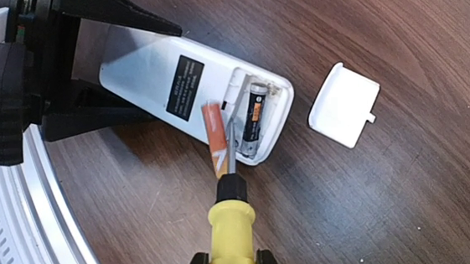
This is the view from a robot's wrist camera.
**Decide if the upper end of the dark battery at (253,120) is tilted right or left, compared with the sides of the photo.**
right

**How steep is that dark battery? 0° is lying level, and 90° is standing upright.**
30°

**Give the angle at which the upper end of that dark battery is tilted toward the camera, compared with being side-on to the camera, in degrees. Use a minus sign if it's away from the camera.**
17

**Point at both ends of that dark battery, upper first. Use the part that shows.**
(259,83) and (247,157)

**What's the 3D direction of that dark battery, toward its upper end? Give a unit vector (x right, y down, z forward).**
x=0.14, y=-0.93, z=-0.33

